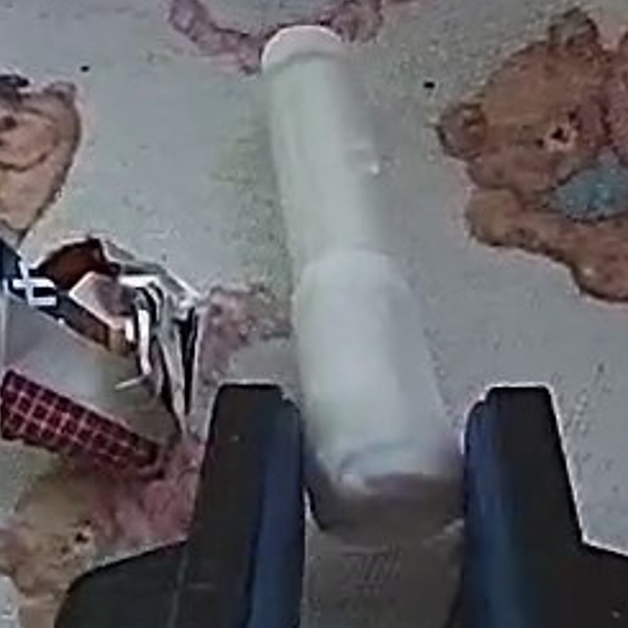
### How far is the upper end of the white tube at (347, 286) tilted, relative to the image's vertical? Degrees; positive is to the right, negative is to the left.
-11

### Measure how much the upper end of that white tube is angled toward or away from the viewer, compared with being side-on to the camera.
Away by 43 degrees.

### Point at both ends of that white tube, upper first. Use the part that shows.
(296, 27) and (400, 544)

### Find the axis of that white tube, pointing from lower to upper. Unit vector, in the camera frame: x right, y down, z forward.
[-0.13, -0.74, 0.66]

